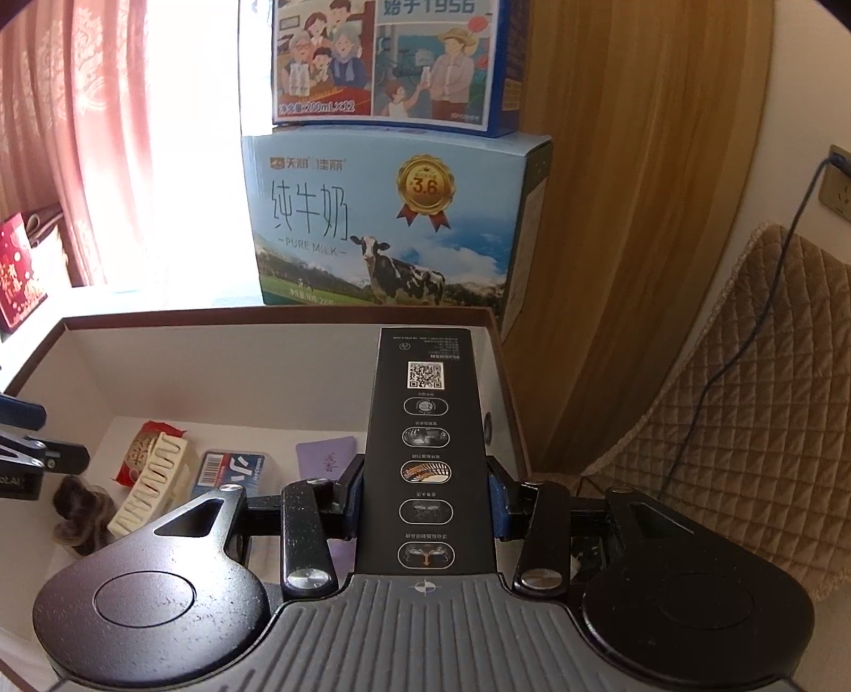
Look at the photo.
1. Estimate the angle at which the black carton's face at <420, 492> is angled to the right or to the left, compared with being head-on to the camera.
0°.
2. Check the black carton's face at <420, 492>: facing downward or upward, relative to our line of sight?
Up.
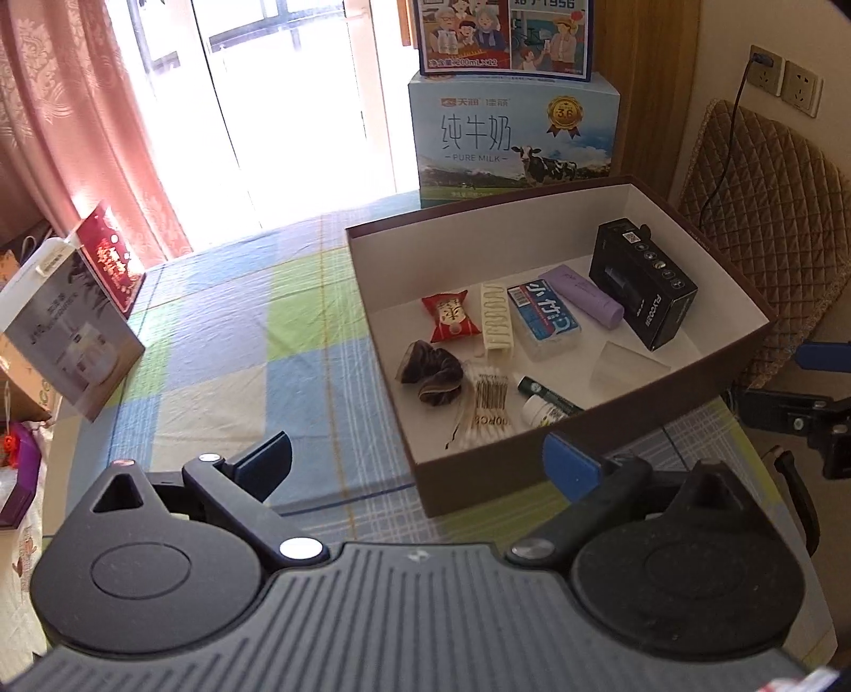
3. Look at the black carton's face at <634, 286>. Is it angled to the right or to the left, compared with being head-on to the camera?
Left.
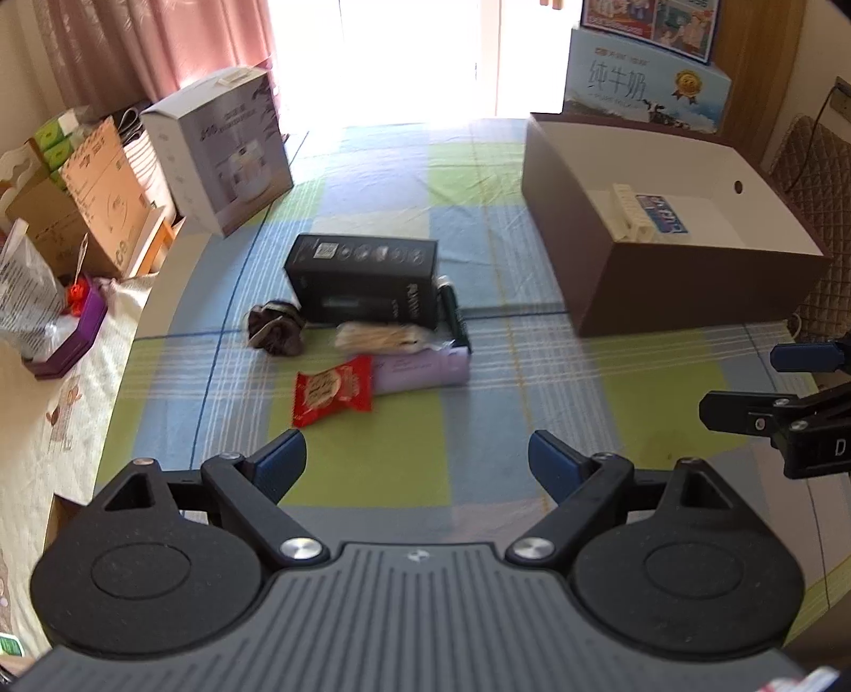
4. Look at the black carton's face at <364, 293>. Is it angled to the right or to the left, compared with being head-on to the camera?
Left.
